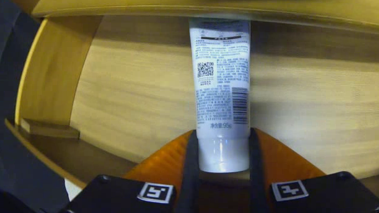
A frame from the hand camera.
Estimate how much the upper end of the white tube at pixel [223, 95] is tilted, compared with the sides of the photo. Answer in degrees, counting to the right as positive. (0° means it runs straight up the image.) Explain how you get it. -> Ends: upper [221, 17]; lower [226, 172]
Result: -2
